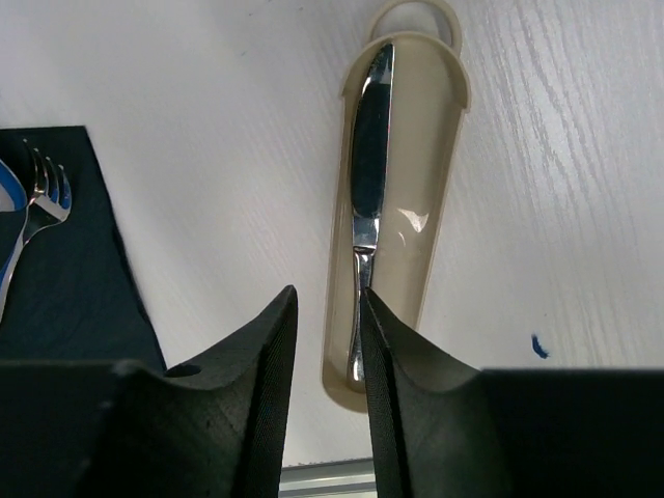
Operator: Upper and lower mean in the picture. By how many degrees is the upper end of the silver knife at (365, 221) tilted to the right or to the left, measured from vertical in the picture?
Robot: 5° to the right
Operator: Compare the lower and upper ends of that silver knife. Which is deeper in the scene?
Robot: the lower end
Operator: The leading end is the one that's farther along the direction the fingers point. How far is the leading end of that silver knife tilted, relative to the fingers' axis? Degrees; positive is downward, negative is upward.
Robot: -69
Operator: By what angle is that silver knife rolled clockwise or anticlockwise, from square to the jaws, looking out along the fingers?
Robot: 2° clockwise
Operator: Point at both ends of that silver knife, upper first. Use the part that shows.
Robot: (380, 42) and (351, 390)
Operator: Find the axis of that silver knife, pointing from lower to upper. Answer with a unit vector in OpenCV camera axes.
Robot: (0.03, -0.88, -0.48)
